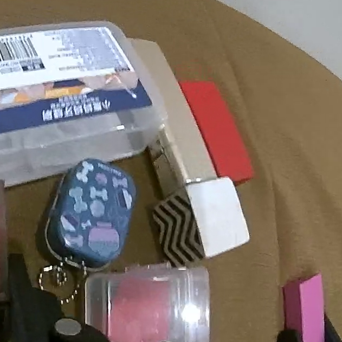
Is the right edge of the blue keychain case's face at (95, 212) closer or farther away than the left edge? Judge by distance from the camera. Farther away.
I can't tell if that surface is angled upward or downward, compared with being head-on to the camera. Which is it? Upward.
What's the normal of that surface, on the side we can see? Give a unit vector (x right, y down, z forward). (0.56, -0.38, -0.73)
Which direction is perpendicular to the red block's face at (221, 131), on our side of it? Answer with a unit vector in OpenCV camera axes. (0.55, -0.39, -0.74)
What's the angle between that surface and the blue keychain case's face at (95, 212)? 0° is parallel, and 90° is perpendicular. 1°.
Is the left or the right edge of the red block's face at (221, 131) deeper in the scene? The right edge.
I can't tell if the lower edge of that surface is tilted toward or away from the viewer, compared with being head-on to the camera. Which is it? Toward the viewer.
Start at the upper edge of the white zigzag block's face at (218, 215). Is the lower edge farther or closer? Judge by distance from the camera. Closer.
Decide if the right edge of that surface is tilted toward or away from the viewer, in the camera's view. Away from the viewer.
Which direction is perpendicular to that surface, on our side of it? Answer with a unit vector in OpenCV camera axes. (0.55, -0.39, -0.74)
